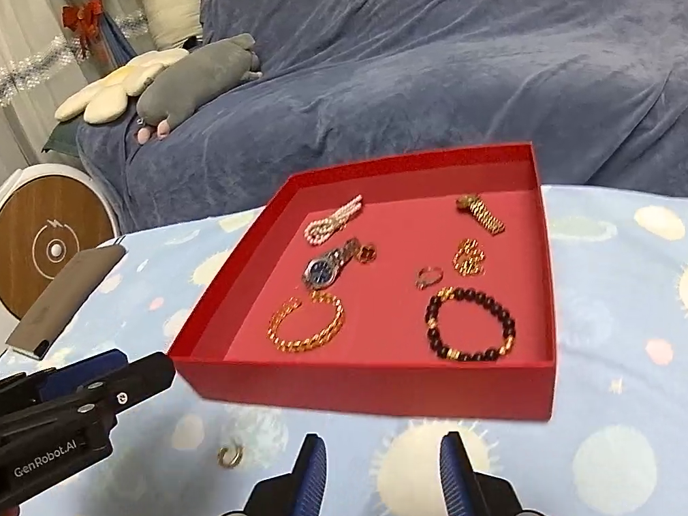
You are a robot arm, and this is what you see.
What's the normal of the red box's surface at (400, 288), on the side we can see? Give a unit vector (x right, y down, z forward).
[-0.32, -0.76, -0.56]
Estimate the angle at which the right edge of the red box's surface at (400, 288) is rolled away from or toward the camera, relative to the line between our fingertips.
Toward the camera by 16°
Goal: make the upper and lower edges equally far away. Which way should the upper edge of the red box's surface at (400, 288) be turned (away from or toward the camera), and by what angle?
Turn it toward the camera by 48°
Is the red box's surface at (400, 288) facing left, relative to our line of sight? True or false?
True
